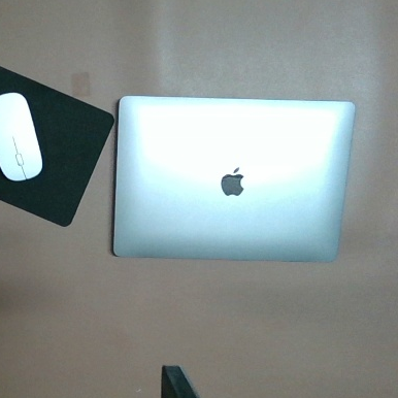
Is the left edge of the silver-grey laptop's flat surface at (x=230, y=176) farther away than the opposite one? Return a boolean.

false

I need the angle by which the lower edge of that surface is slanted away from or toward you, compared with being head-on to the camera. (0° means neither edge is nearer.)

away from me by 3 deg

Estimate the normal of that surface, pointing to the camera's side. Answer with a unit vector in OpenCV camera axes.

x=0.29, y=0.09, z=-0.95

